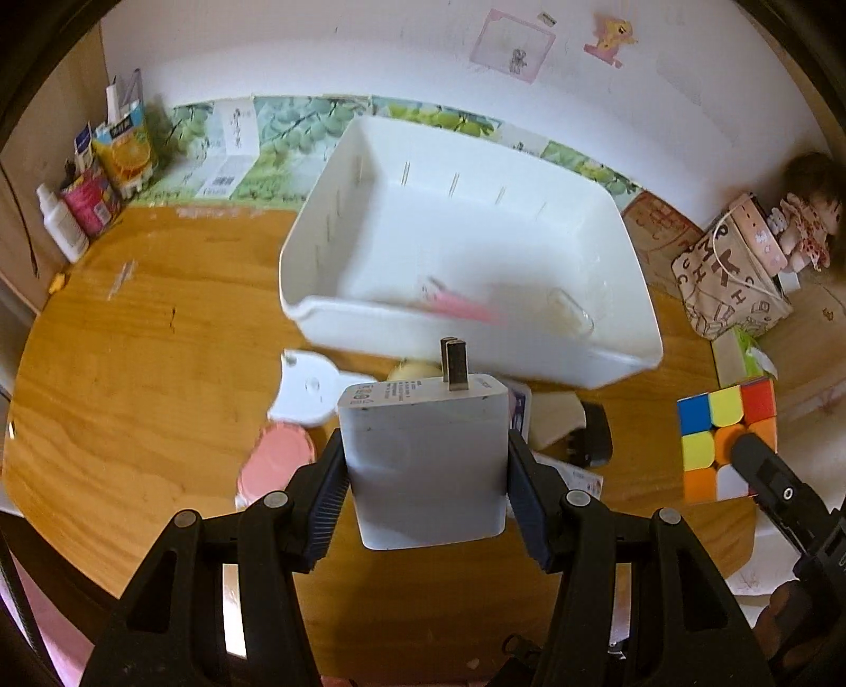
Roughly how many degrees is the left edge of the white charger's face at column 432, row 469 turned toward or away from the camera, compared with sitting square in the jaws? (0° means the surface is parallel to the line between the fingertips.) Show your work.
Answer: Normal (right, down, forward): x=0.08, y=0.10, z=-0.99
Line between the fingertips: x=1.00, y=0.01, z=0.01
Result: 4° toward.
